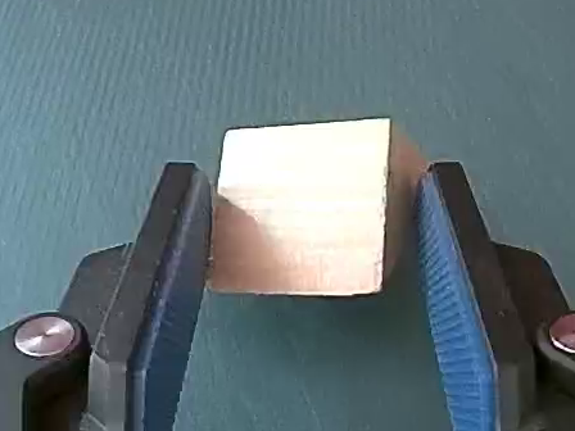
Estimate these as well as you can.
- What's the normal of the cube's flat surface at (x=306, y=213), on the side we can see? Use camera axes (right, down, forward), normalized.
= [-0.41, -0.18, -0.89]
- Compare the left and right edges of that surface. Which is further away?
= The left edge
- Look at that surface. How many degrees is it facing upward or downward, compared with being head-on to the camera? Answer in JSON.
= {"direction": "up", "degrees": 12}
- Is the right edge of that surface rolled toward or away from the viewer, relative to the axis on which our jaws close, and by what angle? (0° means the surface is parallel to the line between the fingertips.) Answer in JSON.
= {"direction": "toward", "degrees": 23}
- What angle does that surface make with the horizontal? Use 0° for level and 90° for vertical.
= 28°
